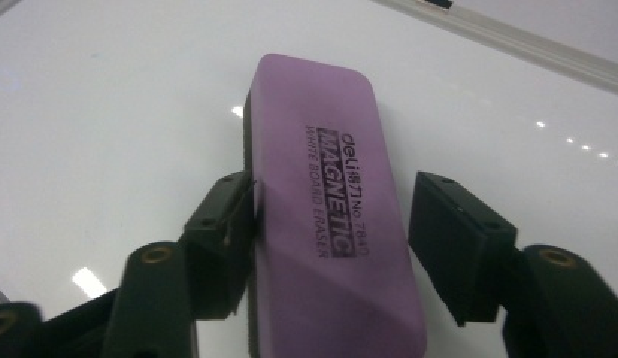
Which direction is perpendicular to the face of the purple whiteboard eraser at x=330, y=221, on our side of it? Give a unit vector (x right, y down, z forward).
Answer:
[0.19, -0.47, -0.86]
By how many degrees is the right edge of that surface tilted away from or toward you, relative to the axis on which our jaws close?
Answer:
9 degrees away.
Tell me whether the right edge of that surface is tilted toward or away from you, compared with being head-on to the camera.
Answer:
Away.
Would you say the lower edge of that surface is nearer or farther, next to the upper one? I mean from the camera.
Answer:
Nearer.
